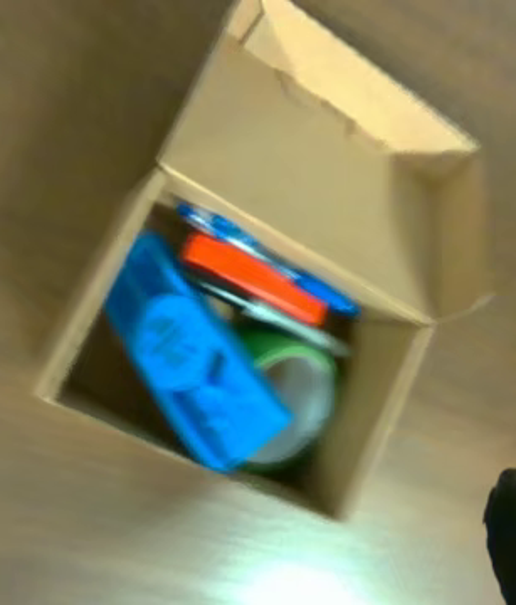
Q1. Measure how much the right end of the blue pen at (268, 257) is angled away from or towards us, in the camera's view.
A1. 25° away.

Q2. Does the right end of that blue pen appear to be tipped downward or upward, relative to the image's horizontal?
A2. Down.

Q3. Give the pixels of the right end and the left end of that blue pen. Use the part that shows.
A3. (357, 312) and (178, 202)

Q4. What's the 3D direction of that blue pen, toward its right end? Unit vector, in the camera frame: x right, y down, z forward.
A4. x=0.78, y=0.45, z=0.43

